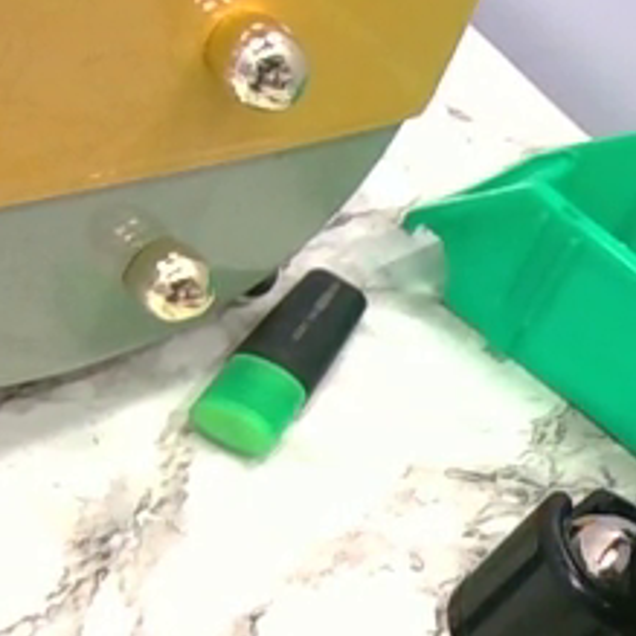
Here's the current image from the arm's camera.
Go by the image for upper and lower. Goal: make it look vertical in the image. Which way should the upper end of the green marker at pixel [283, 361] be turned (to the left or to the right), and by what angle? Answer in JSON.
{"turn": "left", "degrees": 38}
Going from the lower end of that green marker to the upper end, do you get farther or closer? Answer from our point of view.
Farther
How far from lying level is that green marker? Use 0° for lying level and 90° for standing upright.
2 deg
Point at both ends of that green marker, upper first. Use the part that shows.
[345, 280] and [219, 444]
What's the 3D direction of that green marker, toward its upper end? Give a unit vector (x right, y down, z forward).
[0.35, -0.47, 0.81]
